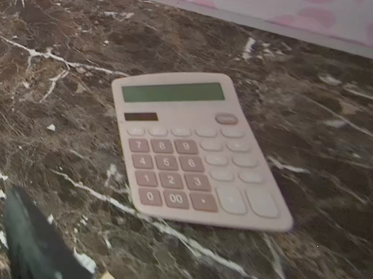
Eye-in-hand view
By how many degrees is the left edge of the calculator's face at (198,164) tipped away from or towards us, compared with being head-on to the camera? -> 6 degrees towards.
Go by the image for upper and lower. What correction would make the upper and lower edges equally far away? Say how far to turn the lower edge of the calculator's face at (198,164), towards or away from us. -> Turn it 24 degrees away from us.
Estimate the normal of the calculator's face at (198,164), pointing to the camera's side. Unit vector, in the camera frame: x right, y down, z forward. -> x=0.08, y=-0.44, z=-0.89
